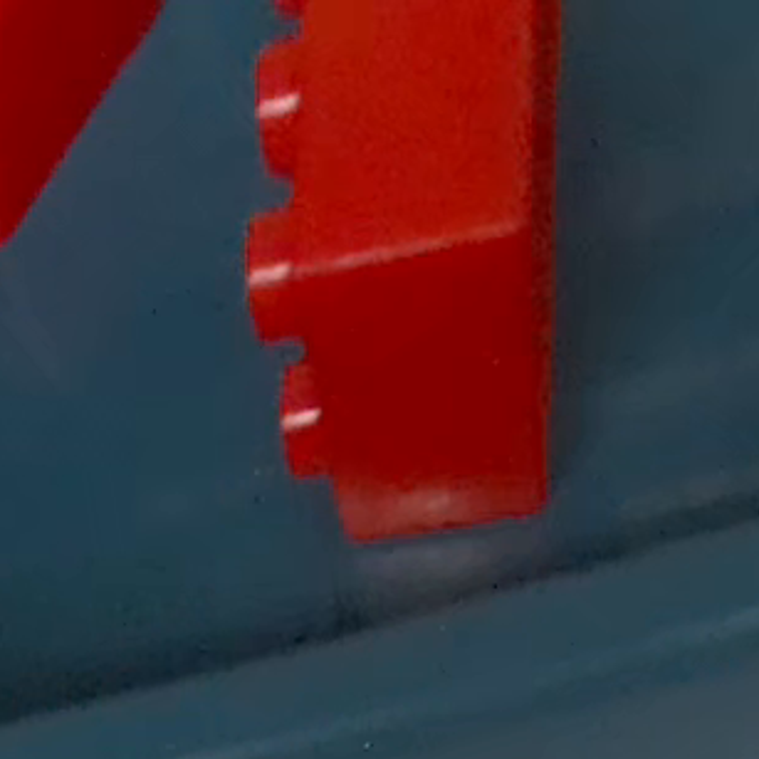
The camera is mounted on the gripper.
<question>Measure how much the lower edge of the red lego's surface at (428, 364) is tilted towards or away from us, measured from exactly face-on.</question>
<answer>47 deg away</answer>
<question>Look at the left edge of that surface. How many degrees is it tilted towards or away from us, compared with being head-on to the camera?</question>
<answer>4 deg away</answer>
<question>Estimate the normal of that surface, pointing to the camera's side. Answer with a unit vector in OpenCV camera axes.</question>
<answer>x=-0.05, y=0.74, z=-0.67</answer>
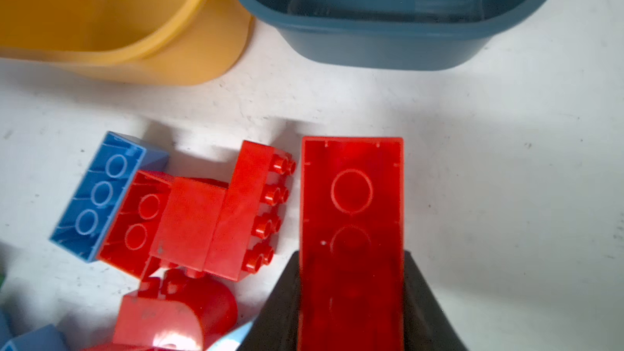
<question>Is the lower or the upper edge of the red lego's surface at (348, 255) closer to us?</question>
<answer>upper</answer>
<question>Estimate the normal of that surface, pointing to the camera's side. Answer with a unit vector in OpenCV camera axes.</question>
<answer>x=-0.18, y=0.09, z=-0.98</answer>
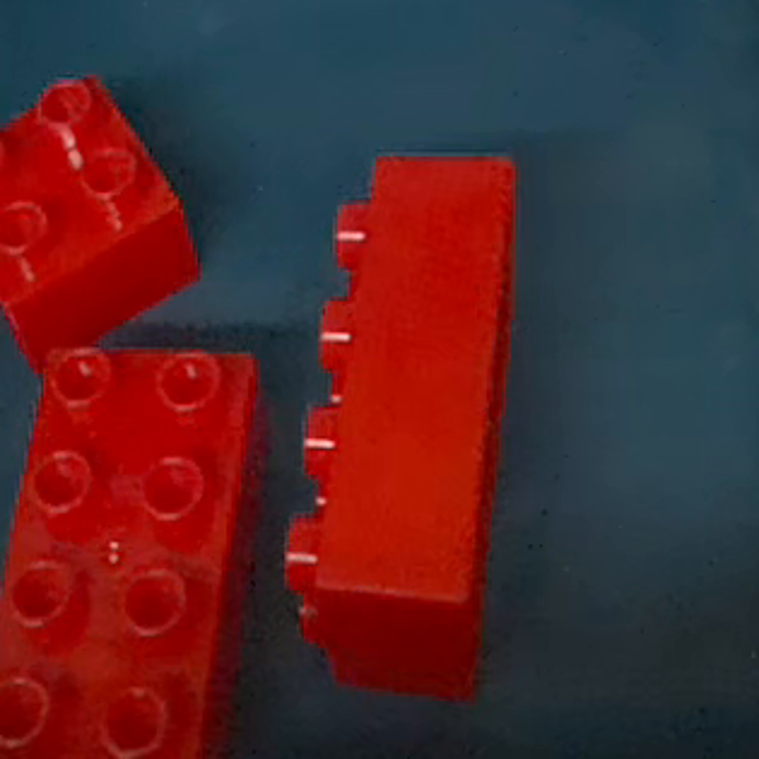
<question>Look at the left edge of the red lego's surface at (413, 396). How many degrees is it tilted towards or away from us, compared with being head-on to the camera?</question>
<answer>4 deg away</answer>
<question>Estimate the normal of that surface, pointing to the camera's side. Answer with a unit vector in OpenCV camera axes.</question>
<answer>x=-0.08, y=-0.52, z=-0.85</answer>
